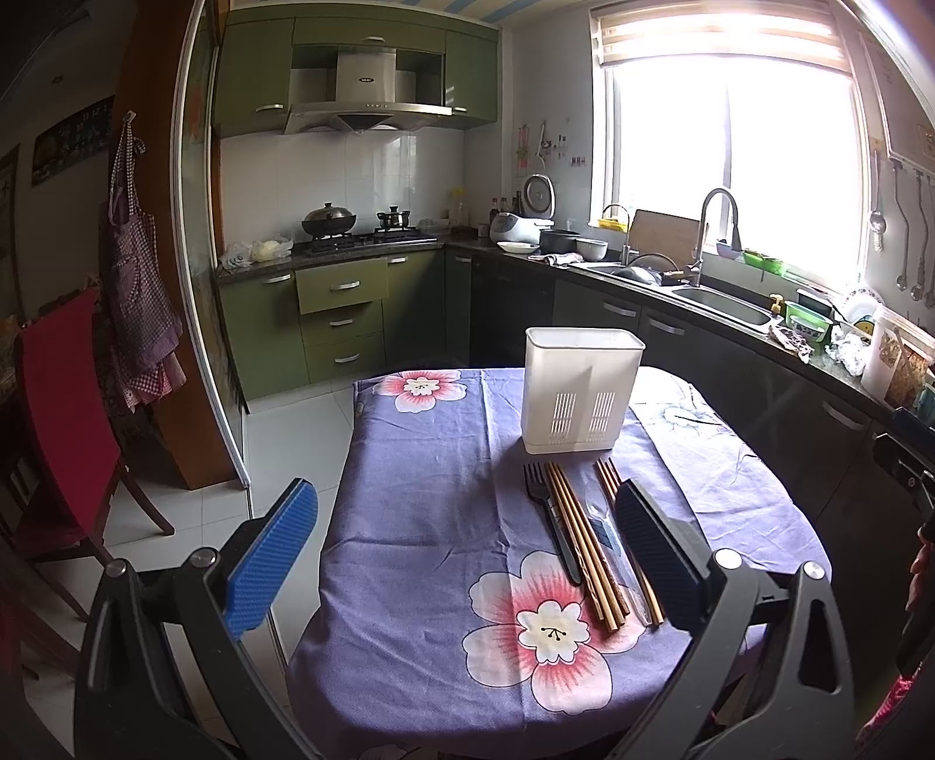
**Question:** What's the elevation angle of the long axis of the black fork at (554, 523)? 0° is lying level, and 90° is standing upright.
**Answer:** 0°.

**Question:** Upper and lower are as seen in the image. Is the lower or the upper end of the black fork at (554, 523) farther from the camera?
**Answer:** The upper end.

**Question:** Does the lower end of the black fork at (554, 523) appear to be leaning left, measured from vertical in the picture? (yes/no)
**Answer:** No.

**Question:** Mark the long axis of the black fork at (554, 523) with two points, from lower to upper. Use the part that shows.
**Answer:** (579, 584) and (528, 462)

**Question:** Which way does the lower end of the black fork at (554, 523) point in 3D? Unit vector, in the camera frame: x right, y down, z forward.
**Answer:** (0.15, 0.48, -0.87)

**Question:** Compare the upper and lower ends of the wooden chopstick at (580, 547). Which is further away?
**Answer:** The upper end.

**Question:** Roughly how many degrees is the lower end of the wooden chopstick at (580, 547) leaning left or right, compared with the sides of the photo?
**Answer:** 20° right.

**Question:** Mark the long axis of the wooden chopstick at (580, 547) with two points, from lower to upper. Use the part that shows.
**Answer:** (610, 632) and (547, 462)

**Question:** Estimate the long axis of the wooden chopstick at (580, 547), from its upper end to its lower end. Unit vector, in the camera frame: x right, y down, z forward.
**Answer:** (0.09, 0.46, -0.88)

